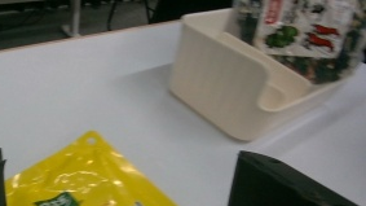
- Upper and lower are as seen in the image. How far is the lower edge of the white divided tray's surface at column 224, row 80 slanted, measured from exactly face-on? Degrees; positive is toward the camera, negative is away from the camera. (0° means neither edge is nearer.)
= -19
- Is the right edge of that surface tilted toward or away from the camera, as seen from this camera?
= toward the camera
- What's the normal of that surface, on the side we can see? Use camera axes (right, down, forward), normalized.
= x=-0.68, y=0.31, z=-0.67
